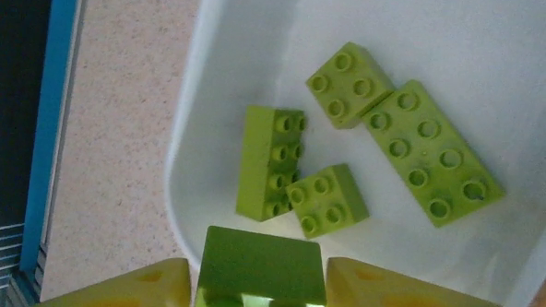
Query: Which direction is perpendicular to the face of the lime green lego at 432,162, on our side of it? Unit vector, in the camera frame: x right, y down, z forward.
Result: (-0.60, 0.07, -0.80)
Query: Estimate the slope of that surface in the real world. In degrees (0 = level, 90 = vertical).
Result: 1 degree
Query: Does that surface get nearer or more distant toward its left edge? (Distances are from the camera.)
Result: More distant
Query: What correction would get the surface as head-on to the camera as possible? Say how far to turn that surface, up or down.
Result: Turn it up by 5 degrees
